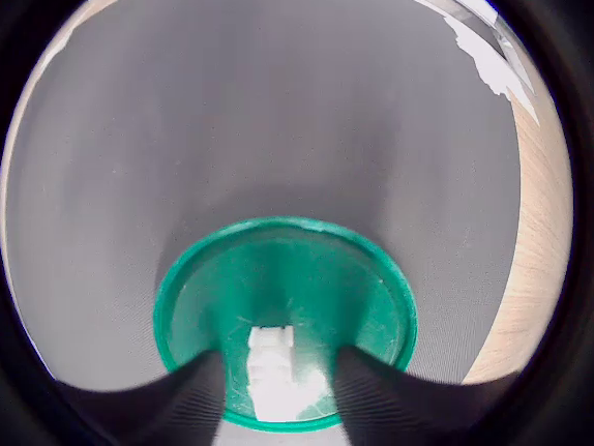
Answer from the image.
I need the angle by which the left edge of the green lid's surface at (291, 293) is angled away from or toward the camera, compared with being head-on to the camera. 0 deg
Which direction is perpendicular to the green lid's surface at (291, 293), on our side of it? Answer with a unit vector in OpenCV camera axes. (0.02, 0.02, -1.00)
